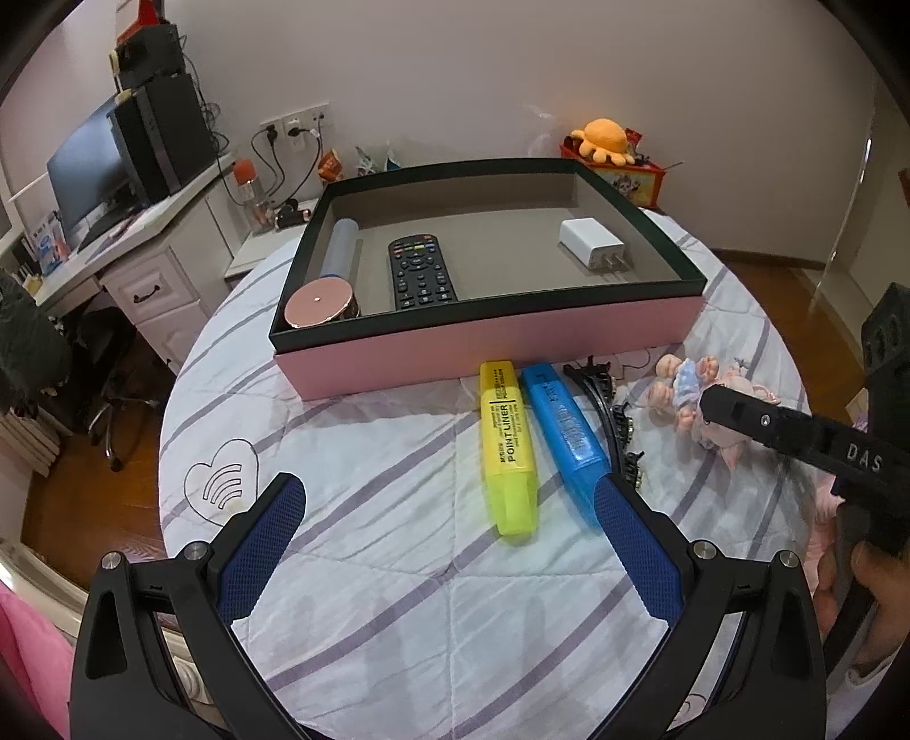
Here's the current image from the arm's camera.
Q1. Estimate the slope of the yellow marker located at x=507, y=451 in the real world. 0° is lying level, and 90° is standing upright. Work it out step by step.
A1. Ends: upper x=497, y=360; lower x=514, y=543
Axis, lower to upper (right, down, forward): [-0.02, -0.78, 0.63]
Up: [-0.06, -0.62, -0.78]
Result: 0 deg

